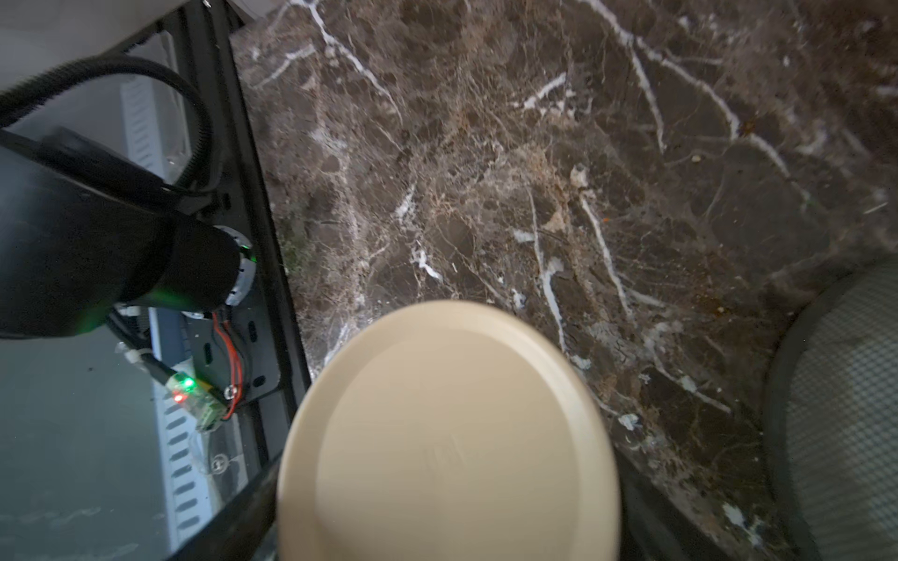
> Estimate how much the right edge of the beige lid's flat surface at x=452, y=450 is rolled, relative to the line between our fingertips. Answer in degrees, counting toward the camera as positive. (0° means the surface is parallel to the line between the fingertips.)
6
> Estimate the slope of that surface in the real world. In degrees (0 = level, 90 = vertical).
18 deg
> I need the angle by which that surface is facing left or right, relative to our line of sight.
6 deg left
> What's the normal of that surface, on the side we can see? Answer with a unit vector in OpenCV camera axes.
x=-0.11, y=-0.50, z=-0.86
